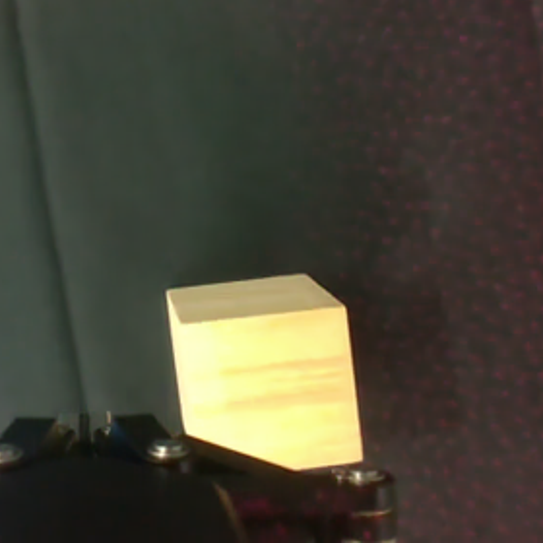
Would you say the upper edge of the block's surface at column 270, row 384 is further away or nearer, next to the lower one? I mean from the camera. Nearer.
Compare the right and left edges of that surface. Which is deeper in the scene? The right edge.
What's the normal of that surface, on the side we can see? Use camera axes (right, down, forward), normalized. x=0.18, y=0.16, z=-0.97
